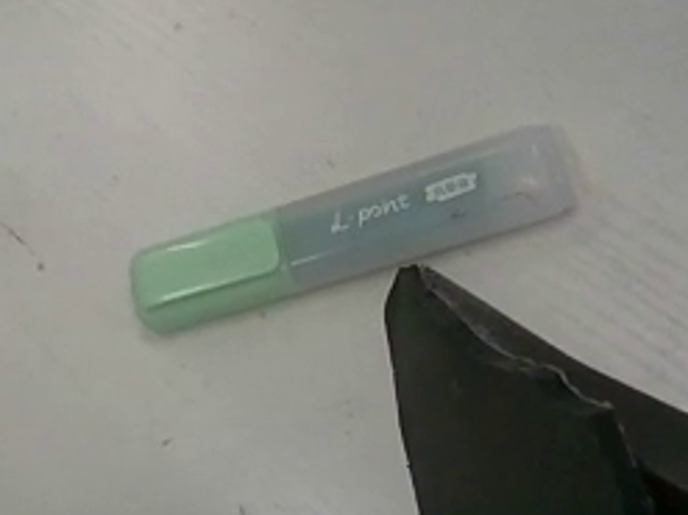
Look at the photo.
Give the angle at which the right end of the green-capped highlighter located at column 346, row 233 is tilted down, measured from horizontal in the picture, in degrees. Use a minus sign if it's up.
-17

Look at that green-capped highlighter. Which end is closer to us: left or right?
right

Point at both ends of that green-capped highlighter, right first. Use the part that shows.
column 571, row 163 and column 133, row 299

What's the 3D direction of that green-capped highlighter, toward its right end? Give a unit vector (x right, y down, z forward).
(0.94, -0.29, -0.16)

